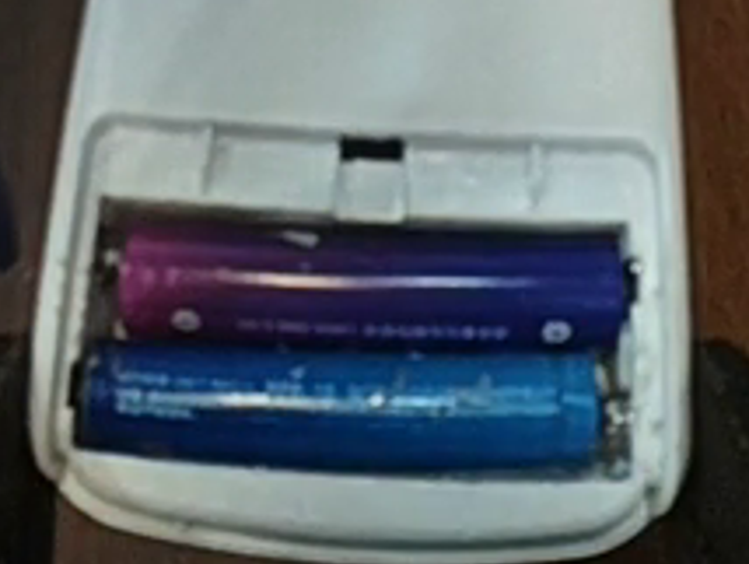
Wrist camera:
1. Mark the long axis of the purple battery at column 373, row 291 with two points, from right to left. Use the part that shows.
column 631, row 298 and column 117, row 269
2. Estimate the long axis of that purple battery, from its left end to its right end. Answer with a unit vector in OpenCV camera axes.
(1.00, 0.06, -0.02)
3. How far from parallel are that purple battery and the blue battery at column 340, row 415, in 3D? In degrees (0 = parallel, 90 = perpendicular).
2 degrees
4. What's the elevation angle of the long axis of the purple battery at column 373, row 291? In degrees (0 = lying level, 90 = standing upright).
29 degrees
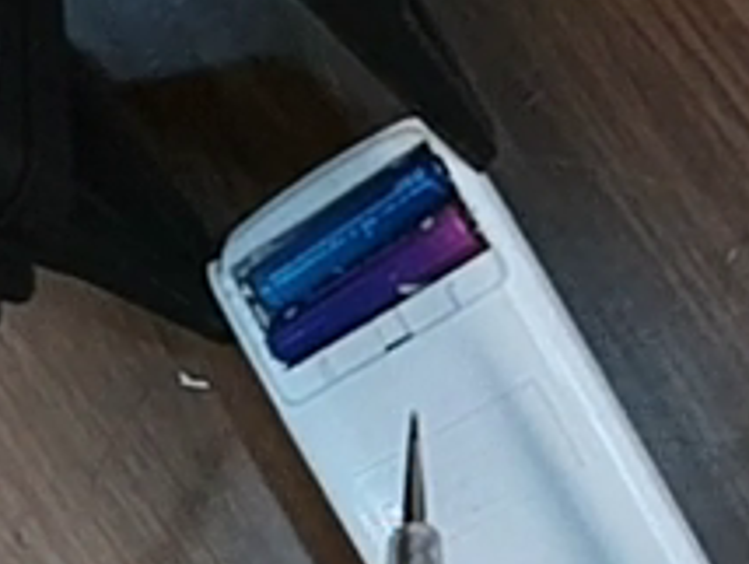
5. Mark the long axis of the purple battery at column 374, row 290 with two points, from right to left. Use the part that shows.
column 473, row 224 and column 274, row 355
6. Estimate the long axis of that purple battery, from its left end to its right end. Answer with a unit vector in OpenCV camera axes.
(0.80, -0.53, -0.27)
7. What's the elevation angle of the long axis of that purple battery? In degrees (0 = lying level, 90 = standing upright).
26 degrees
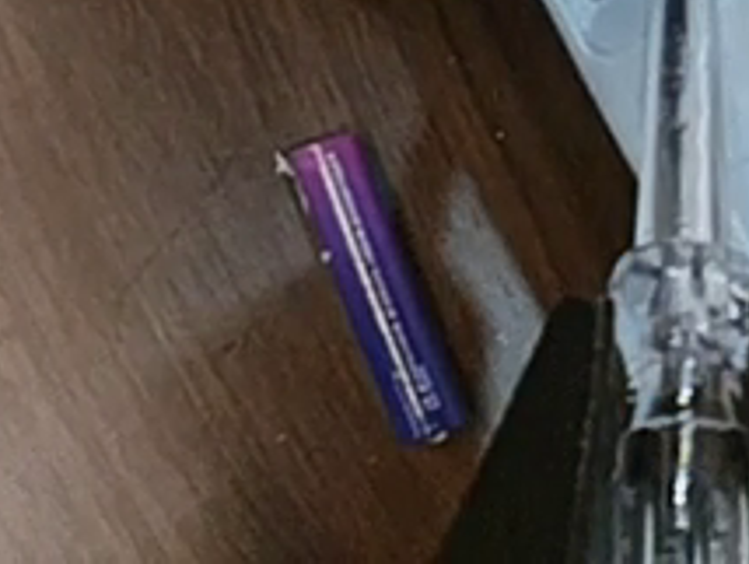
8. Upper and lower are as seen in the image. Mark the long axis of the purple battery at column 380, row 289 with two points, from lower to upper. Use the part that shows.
column 445, row 439 and column 320, row 138
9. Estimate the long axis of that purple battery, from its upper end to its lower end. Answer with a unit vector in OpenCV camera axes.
(0.36, 0.93, 0.02)
